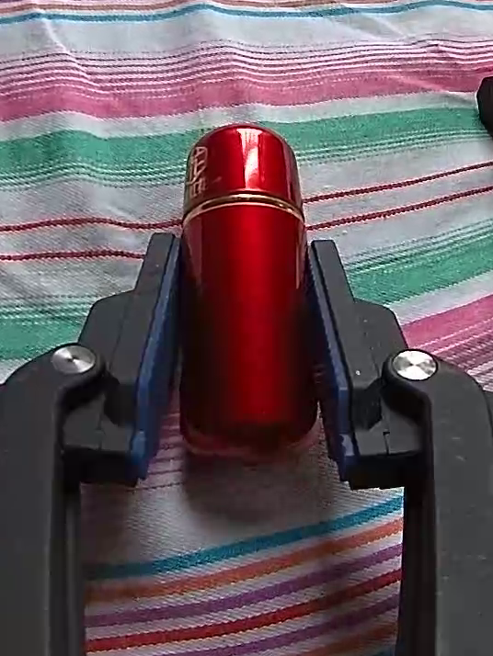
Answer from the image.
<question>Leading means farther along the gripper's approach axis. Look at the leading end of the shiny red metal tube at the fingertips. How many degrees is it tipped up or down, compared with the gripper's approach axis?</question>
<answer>37 degrees up.</answer>
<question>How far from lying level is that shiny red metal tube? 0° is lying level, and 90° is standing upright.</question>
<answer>4 degrees.</answer>
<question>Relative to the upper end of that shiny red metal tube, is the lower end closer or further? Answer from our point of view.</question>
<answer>Closer.</answer>
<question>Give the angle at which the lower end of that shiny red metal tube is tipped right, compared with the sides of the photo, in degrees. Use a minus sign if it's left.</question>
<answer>2</answer>
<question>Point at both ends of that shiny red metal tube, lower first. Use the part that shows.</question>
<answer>(x=250, y=456) and (x=241, y=125)</answer>
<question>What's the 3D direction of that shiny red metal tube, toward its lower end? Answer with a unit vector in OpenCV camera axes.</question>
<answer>(0.03, 0.97, -0.26)</answer>
